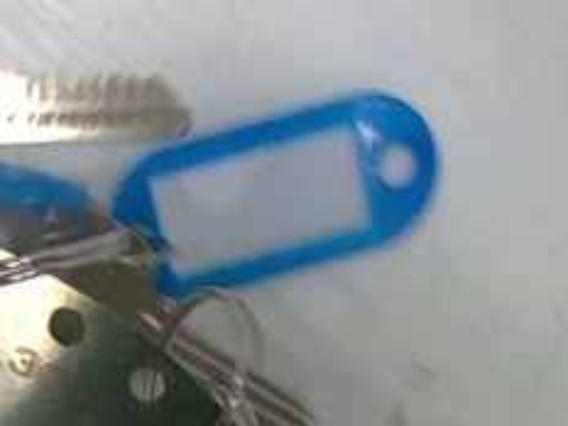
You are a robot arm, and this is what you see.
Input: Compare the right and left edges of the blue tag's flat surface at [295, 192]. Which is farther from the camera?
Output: right
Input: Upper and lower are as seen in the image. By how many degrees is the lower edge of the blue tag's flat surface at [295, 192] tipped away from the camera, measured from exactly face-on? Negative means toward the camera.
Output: 2
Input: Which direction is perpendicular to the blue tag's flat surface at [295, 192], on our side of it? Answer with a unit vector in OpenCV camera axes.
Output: x=0.15, y=0.06, z=-0.99
